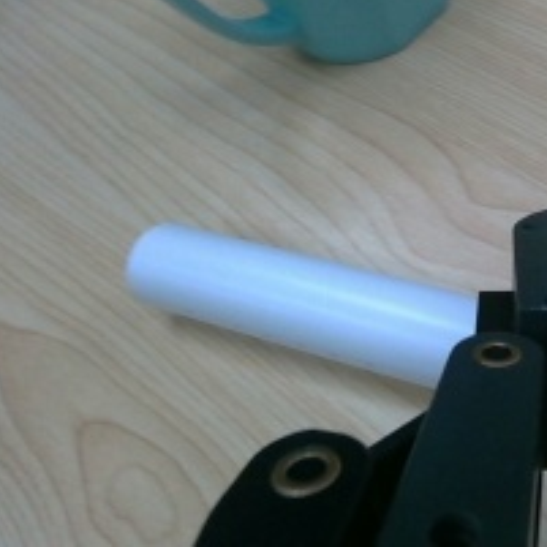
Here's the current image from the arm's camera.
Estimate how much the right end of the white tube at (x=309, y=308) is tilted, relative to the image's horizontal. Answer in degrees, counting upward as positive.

-15

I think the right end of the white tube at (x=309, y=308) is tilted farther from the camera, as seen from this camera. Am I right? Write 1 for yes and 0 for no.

0

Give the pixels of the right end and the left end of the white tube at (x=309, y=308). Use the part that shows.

(x=466, y=350) and (x=128, y=258)

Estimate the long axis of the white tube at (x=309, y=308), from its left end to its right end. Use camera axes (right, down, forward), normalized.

[0.80, 0.23, -0.56]

